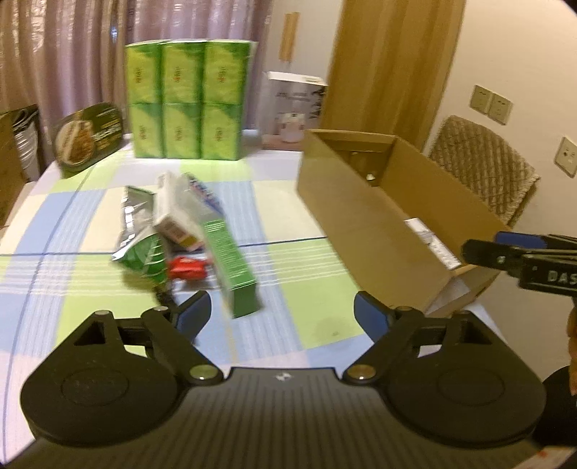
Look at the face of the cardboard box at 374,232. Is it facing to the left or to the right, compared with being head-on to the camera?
Left.
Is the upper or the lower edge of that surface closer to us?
Upper.
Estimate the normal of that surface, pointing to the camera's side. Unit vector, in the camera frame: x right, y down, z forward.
x=-0.92, y=0.15, z=-0.35
